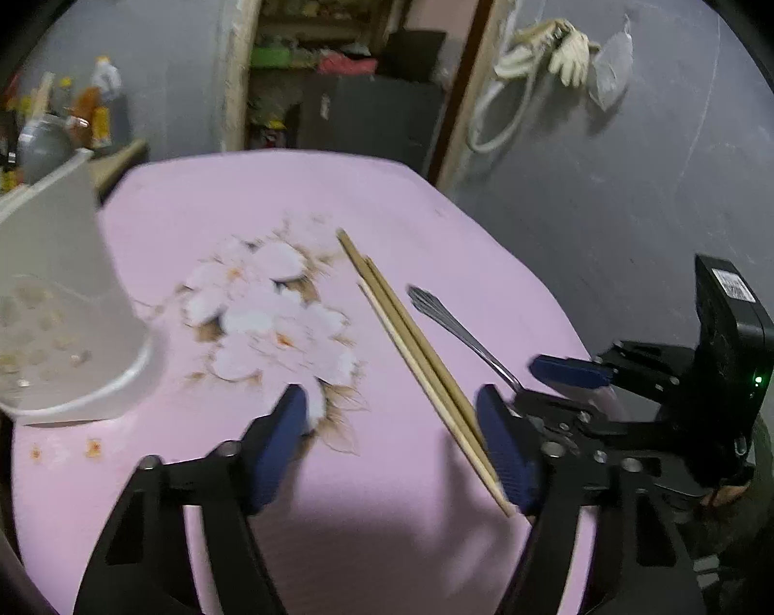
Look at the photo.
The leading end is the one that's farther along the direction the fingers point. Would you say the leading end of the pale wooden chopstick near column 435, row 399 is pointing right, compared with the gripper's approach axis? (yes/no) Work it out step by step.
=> Ends: upper column 359, row 279; lower column 511, row 516
Axis, lower to upper (right, down, forward): (-0.45, -0.68, 0.58)
Fingers: (-0.01, -0.25, 0.97)
Result: no
